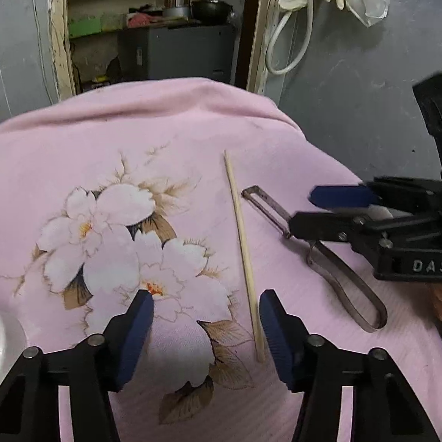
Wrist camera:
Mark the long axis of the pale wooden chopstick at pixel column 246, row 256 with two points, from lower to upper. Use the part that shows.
column 260, row 362 and column 225, row 150
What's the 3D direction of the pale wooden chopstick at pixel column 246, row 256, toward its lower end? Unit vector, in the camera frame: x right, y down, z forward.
[0.09, 0.76, -0.64]
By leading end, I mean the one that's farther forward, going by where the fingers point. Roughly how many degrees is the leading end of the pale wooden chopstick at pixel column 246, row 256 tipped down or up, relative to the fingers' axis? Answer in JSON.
{"direction": "up", "degrees": 38}
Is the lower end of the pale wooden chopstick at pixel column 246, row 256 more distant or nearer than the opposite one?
nearer
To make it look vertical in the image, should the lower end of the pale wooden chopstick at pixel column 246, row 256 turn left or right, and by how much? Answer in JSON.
{"turn": "left", "degrees": 9}
